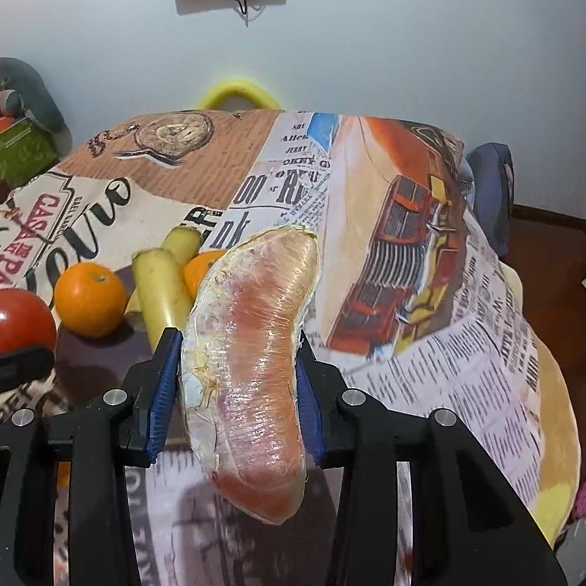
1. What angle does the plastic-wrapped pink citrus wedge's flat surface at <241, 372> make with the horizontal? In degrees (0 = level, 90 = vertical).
16 degrees
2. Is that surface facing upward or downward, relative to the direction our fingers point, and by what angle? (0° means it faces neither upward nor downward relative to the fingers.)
42 degrees upward
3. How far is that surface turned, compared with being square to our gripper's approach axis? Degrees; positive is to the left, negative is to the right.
14
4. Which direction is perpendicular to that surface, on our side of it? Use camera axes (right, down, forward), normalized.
x=0.00, y=-0.35, z=-0.94
